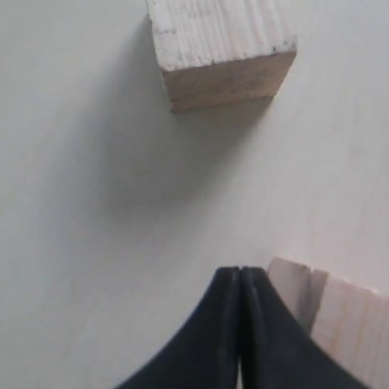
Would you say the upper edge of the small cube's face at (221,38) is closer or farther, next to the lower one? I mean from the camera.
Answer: farther
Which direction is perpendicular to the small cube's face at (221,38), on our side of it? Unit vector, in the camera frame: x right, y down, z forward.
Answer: (-0.03, -0.13, -0.99)
